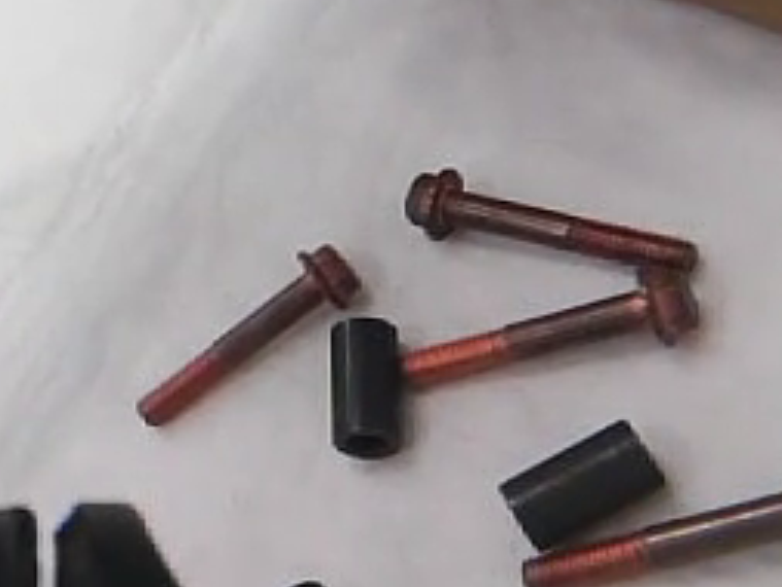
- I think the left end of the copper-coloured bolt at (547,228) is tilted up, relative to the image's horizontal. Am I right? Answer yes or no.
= yes
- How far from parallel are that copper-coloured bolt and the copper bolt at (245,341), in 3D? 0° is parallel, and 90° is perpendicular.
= 56°
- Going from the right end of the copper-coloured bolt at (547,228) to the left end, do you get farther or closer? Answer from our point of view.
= farther
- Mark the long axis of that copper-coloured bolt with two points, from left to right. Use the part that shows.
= (407,195) and (696,262)
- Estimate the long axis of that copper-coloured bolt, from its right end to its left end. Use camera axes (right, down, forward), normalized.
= x=-0.83, y=-0.24, z=0.50
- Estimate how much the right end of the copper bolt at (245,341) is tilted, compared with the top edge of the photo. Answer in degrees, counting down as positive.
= -38
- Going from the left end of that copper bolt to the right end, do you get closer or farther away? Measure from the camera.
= closer
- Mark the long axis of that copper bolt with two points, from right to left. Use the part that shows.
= (347,263) and (144,420)
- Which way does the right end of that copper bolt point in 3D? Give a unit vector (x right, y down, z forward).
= x=0.78, y=-0.61, z=-0.12
